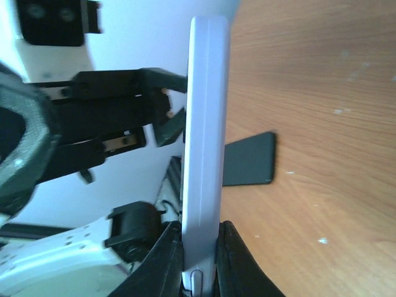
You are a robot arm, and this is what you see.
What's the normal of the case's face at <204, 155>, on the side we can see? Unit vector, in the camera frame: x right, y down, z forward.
x=-0.01, y=0.10, z=-0.99

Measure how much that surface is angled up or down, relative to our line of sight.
7° down

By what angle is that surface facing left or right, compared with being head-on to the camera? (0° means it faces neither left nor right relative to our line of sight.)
1° right

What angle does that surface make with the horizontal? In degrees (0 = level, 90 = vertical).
68°

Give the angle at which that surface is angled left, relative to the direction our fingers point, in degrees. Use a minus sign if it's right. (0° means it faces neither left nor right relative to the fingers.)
-1

